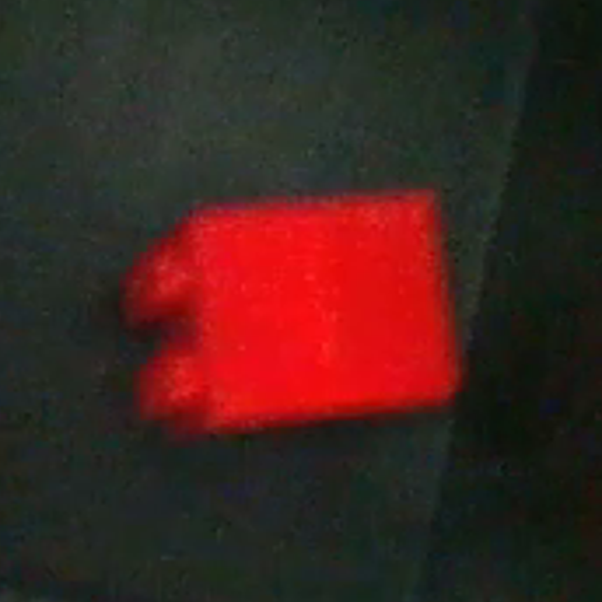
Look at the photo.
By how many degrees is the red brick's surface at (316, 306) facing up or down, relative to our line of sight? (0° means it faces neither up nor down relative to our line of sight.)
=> 9 degrees up
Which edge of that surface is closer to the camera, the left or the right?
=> left
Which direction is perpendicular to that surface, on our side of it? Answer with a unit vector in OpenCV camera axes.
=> (0.29, -0.16, -0.94)
